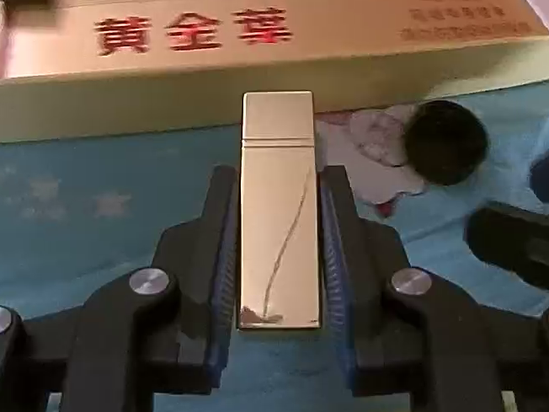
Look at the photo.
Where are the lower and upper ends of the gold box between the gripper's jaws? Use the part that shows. (x=278, y=329) and (x=279, y=91)
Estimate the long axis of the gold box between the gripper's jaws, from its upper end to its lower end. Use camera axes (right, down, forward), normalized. x=-0.01, y=0.95, z=-0.30
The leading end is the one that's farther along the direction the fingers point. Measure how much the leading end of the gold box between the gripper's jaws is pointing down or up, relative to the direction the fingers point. Up by 40°.
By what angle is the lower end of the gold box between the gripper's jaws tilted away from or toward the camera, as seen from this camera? Toward by 18°.
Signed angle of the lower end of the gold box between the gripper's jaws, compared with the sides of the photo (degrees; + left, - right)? 0
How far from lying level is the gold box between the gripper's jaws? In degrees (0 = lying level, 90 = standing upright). 8°.
